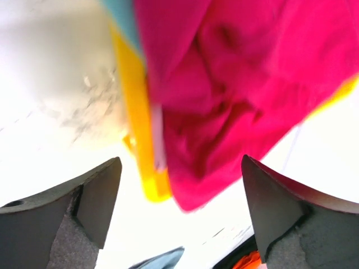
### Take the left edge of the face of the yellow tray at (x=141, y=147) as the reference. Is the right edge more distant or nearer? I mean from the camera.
more distant

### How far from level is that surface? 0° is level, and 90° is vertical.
10°

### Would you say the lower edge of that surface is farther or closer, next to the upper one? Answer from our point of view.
farther

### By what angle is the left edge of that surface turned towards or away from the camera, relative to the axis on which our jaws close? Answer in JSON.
{"direction": "towards", "degrees": 24}

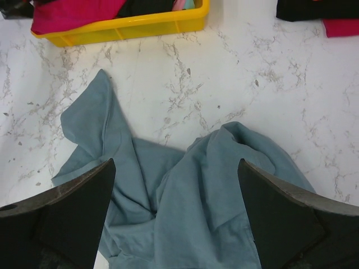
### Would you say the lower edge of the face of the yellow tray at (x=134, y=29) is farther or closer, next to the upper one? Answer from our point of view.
farther

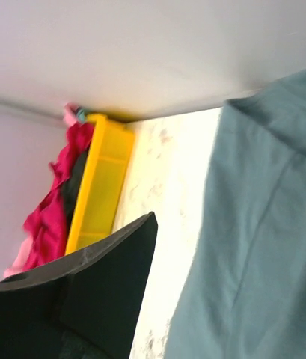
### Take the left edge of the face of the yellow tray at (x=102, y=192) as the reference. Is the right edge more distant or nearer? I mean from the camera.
more distant

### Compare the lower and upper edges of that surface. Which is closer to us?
upper

